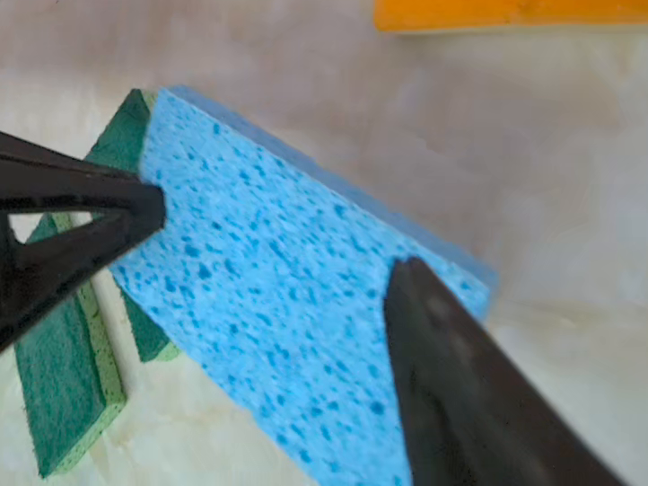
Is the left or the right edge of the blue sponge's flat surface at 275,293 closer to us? right
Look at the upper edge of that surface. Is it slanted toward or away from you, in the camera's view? toward
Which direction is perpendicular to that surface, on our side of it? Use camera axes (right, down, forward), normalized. x=-0.42, y=0.25, z=-0.87
